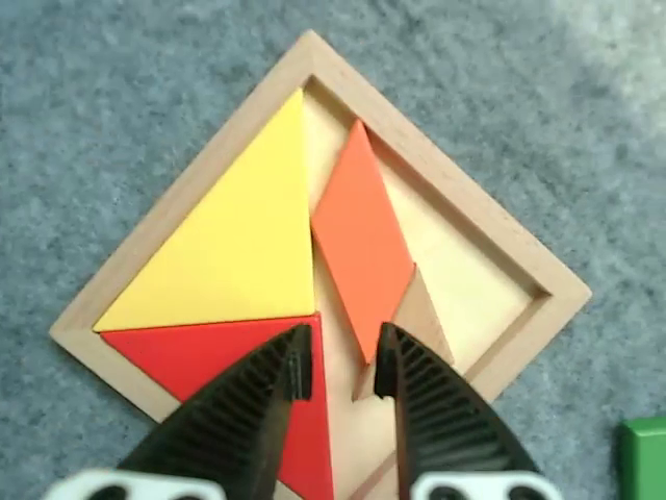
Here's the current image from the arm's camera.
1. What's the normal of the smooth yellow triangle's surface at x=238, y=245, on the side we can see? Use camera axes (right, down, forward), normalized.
(0.01, 0.09, -1.00)
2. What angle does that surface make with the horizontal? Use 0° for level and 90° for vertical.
1 degree.
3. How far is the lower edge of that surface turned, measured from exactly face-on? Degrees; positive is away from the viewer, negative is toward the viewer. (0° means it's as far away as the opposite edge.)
5
